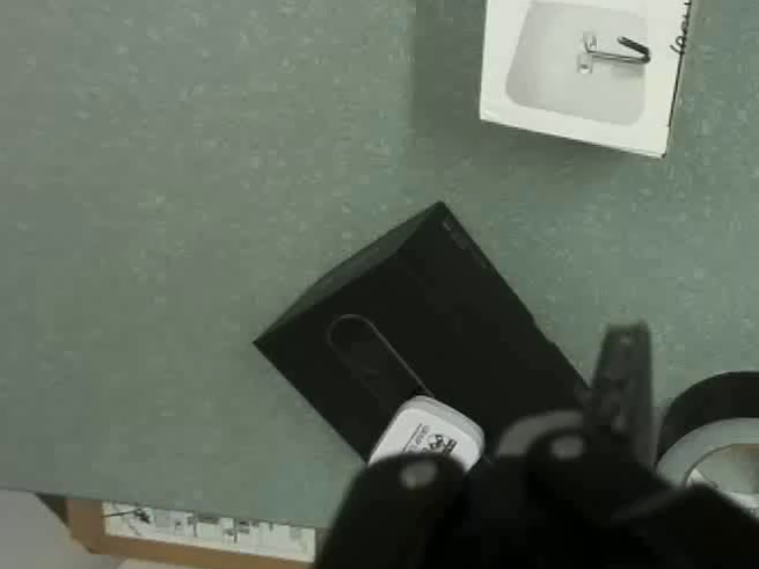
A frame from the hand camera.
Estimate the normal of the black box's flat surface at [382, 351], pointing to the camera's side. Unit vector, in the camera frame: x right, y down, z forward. [-0.37, 0.42, -0.83]
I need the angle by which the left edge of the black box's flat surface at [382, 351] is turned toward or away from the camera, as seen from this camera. 24 degrees away
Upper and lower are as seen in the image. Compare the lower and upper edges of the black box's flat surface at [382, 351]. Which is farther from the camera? lower
